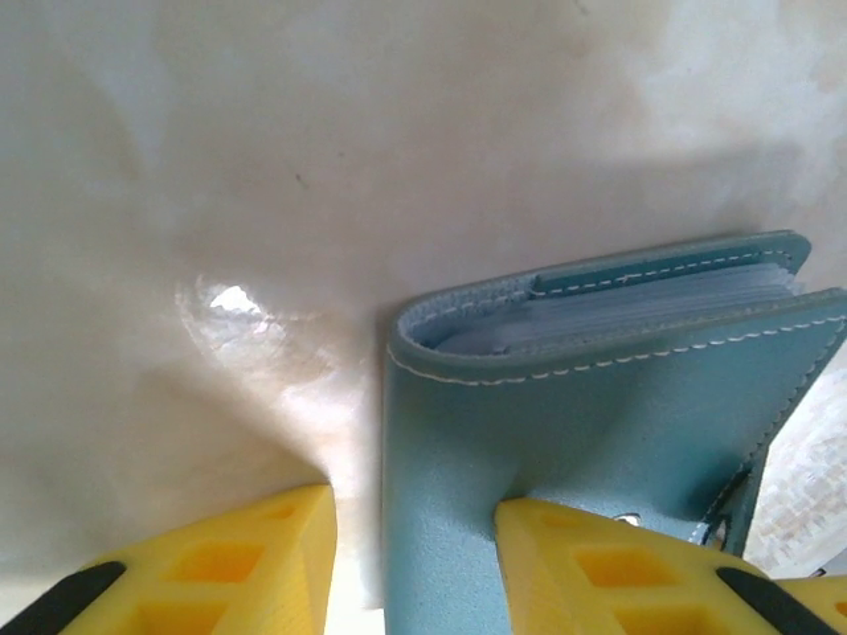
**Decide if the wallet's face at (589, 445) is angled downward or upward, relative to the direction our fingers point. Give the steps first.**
Normal (right, down, forward): (0.25, 0.61, -0.75)
Fingers: (-0.01, -0.43, 0.90)
Result: Downward

